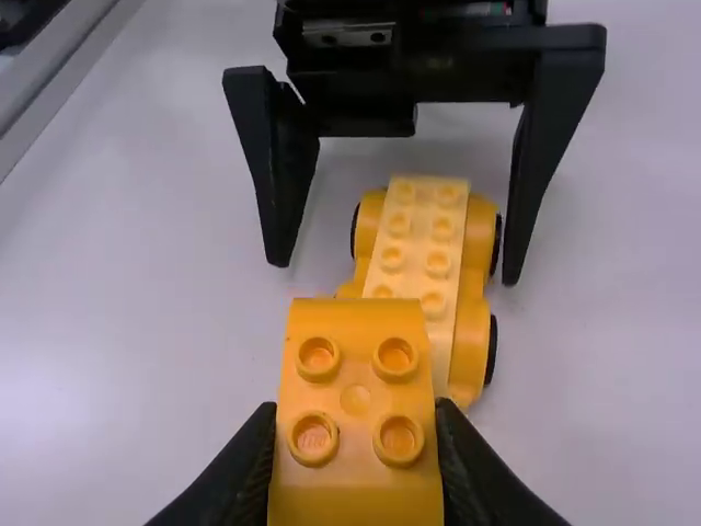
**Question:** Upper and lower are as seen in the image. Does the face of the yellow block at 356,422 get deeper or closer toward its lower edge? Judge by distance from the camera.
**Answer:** Closer

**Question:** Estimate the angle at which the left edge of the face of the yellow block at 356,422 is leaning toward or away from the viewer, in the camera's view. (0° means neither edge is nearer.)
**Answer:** Away by 2°

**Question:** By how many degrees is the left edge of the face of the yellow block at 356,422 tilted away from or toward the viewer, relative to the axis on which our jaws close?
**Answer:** Away by 2°

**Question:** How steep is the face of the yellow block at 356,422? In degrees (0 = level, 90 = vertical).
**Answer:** 5°

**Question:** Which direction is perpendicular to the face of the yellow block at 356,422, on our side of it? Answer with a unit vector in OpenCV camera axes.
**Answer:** x=-0.05, y=-0.55, z=-0.84

